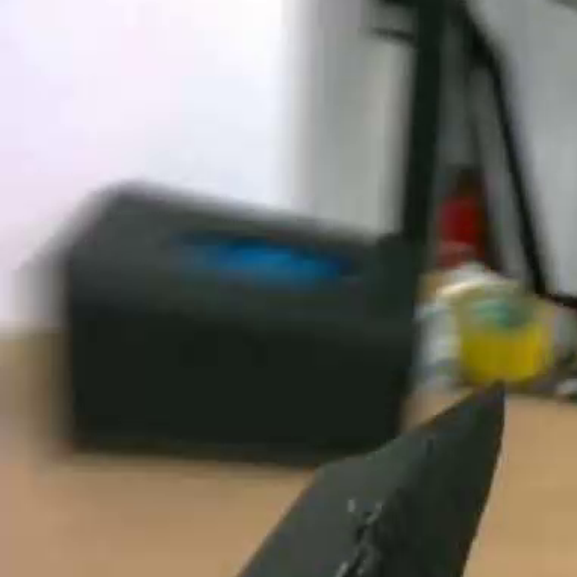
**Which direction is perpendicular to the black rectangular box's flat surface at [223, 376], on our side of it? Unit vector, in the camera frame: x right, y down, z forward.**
x=-0.12, y=0.38, z=-0.92

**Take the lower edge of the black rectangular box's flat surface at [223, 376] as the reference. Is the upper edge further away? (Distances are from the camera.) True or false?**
False.

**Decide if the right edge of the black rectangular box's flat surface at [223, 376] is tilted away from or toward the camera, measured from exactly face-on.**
Toward the camera.

